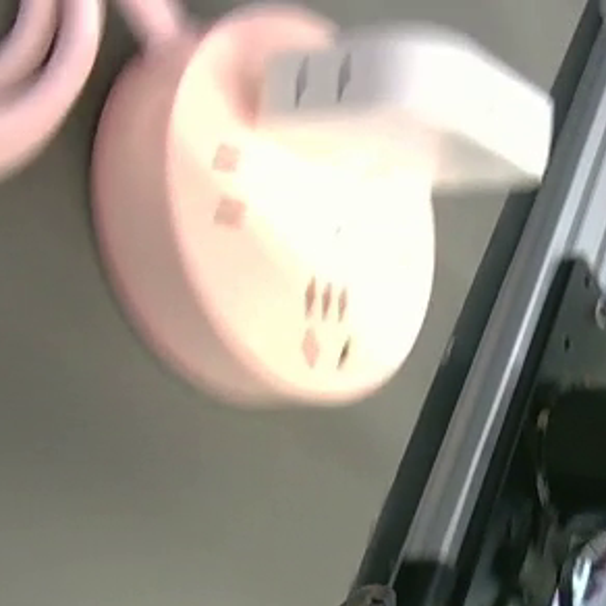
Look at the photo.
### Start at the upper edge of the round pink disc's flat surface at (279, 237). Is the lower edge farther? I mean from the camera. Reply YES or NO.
NO

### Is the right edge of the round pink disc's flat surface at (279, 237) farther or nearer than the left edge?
farther

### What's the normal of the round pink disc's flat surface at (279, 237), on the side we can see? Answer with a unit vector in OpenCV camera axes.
(0.70, -0.11, -0.70)

